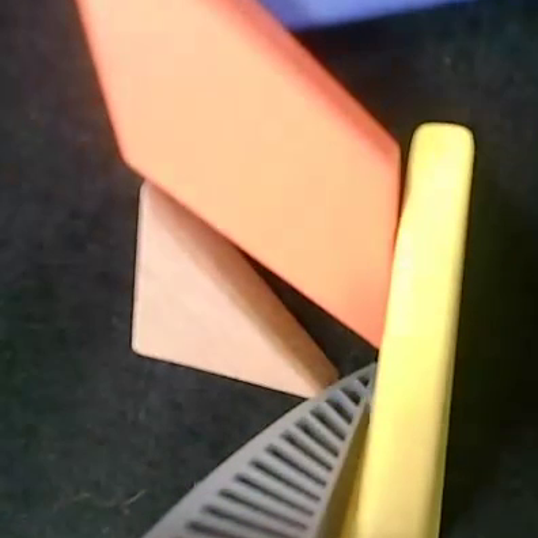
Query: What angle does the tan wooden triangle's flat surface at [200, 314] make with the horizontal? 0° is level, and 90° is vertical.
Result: 4°
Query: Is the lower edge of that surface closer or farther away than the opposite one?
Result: farther away
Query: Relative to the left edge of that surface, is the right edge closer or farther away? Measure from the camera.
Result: closer
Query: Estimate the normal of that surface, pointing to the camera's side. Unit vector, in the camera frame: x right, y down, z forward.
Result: x=-0.29, y=0.51, z=-0.81
